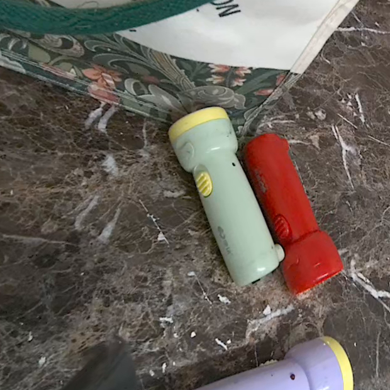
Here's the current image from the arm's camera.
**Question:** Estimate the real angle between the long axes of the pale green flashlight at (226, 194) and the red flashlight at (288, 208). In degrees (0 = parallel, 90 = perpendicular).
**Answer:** 13°

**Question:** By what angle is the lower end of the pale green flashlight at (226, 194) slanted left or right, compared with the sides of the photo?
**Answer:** Right by 21°

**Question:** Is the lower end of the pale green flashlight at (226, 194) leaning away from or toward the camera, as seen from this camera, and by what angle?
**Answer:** Toward by 6°

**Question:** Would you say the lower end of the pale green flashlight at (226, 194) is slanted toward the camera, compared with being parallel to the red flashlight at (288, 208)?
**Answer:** No

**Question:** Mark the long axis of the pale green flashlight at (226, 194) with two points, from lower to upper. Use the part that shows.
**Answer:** (258, 279) and (194, 111)

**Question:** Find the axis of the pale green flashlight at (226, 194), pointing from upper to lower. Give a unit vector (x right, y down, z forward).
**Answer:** [0.37, 0.92, -0.13]

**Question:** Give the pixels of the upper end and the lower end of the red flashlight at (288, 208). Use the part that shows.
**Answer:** (260, 135) and (317, 285)

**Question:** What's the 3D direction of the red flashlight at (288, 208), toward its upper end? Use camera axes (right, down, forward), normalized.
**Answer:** [-0.29, -0.89, 0.34]

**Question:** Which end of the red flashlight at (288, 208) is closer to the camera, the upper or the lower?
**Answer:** Lower

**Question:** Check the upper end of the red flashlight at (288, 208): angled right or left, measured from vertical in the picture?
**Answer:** Left

